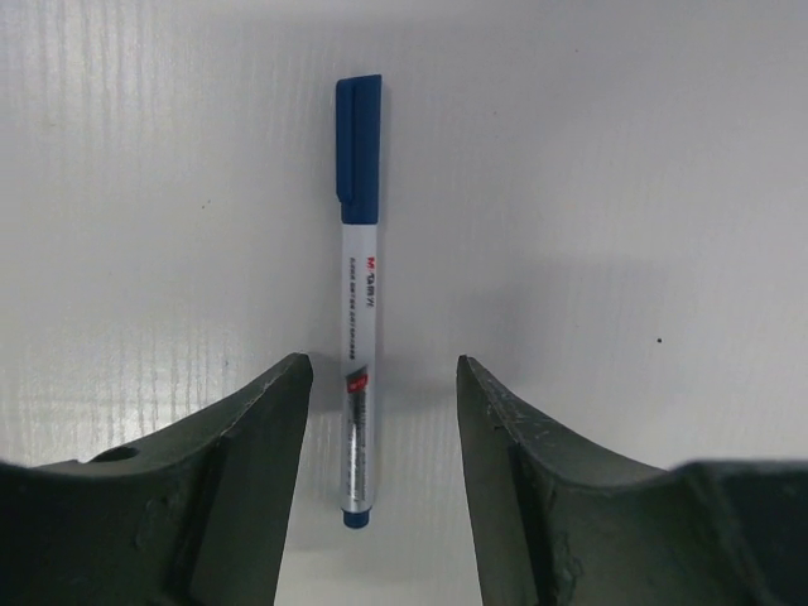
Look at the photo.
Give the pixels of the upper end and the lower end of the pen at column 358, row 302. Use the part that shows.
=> column 357, row 74 and column 359, row 528
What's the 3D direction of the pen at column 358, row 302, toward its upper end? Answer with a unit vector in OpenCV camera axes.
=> x=0.02, y=-0.97, z=-0.24
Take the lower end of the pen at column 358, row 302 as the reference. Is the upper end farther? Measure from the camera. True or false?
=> false
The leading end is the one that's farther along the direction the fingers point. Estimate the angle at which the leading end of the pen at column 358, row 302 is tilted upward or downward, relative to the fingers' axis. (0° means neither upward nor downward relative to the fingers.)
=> upward by 55 degrees
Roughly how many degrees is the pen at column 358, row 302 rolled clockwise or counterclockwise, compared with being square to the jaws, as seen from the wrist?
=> clockwise by 2 degrees
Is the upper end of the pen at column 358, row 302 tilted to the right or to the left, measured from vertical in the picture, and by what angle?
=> 0 degrees
